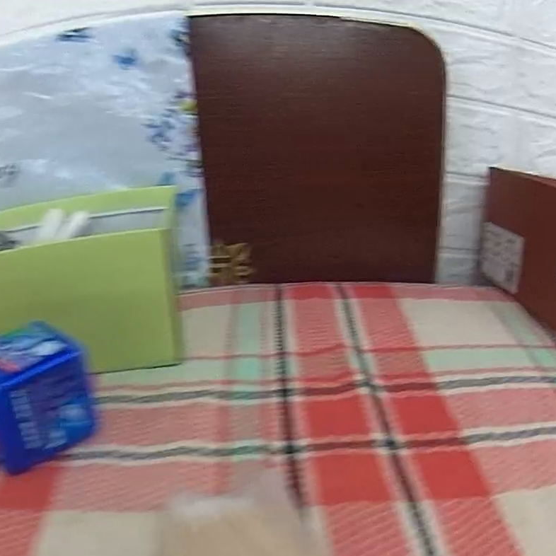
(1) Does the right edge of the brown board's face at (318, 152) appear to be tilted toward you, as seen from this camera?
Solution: Nope
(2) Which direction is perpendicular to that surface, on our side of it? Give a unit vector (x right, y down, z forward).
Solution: [0.08, 0.27, -0.96]
